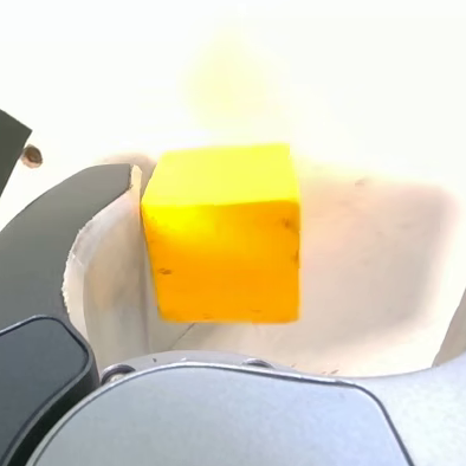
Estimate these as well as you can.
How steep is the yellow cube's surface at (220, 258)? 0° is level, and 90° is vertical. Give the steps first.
Normal (right, down, forward): [-0.03, 0.43, -0.90]
Up: [-0.02, 0.51, -0.86]
Result: 5 degrees
